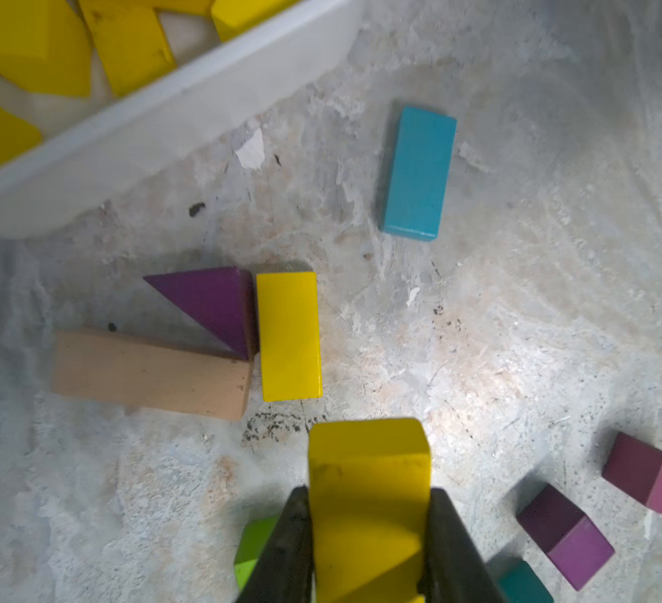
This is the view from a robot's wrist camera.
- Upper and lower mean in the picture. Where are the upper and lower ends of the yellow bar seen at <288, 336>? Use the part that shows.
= <284, 273> and <293, 400>
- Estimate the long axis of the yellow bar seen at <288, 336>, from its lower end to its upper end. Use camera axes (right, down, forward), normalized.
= [-0.07, -1.00, -0.04]
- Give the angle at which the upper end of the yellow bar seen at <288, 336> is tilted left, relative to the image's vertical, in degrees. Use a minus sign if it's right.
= 4
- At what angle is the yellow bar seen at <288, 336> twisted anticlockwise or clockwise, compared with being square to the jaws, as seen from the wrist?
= anticlockwise by 4°
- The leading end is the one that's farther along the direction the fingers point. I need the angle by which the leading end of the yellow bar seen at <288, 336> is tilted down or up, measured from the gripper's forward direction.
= up by 66°
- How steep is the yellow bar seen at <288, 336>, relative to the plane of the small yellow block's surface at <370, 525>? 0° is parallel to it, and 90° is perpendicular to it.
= 6°
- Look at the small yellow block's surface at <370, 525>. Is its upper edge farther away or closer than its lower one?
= closer
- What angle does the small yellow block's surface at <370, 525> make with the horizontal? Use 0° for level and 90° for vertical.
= 6°
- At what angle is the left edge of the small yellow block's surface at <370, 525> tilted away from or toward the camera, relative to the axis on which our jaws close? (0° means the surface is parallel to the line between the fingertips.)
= toward by 4°
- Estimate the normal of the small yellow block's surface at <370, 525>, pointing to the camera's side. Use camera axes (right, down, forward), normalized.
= [-0.03, 0.14, -0.99]
